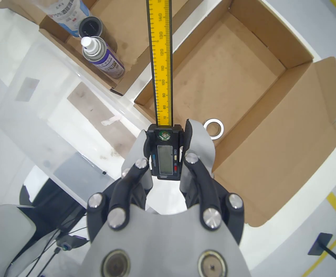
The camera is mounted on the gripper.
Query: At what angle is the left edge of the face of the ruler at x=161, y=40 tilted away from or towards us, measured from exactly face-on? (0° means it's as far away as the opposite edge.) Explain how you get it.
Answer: Normal (right, down, forward): x=-0.02, y=0.54, z=-0.84
Result: Away from us by 4°.
